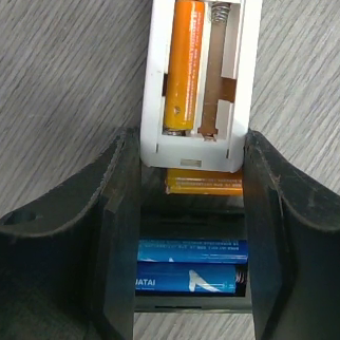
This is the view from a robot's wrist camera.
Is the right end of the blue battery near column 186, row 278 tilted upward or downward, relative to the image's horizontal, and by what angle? down by 1°
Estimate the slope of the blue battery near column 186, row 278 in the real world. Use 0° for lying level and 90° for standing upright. 1°
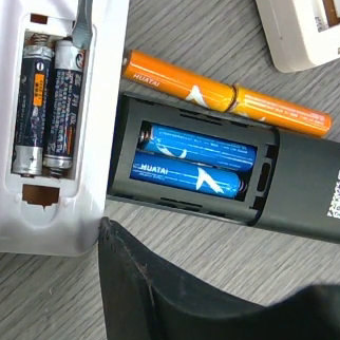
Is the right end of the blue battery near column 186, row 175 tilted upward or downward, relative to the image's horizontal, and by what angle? down by 13°
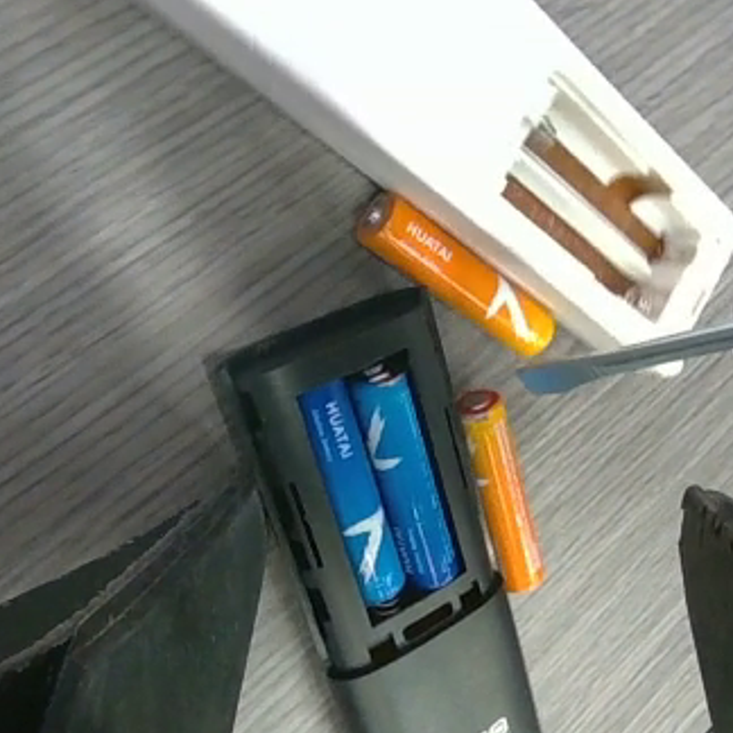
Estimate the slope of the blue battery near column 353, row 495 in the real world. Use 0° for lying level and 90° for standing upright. 1°
